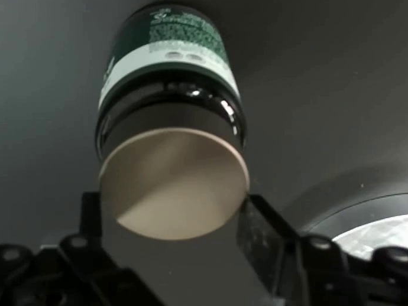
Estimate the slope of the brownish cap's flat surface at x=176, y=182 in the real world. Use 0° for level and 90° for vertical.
6 degrees.
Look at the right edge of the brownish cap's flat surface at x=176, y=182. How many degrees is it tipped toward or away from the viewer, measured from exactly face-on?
Away by 4 degrees.
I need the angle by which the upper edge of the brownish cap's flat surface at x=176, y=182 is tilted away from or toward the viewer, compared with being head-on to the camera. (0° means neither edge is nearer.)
Toward by 37 degrees.
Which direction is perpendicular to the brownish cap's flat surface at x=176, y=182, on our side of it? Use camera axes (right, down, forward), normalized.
x=0.11, y=0.55, z=-0.83
